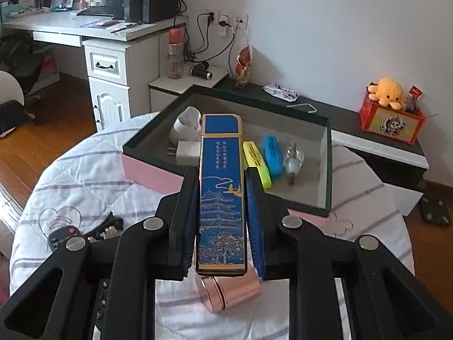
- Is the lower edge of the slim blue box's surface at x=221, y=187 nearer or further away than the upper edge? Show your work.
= Normal (right, down, forward): [0.04, -0.56, -0.83]
Result: nearer
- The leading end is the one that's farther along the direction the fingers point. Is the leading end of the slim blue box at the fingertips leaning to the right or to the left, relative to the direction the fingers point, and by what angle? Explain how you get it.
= Ends: upper x=220, y=114; lower x=223, y=276
Axis, lower to upper (right, down, forward): [-0.03, -0.83, 0.56]
Fingers: [-0.03, -0.47, 0.88]
Result: 1° to the left
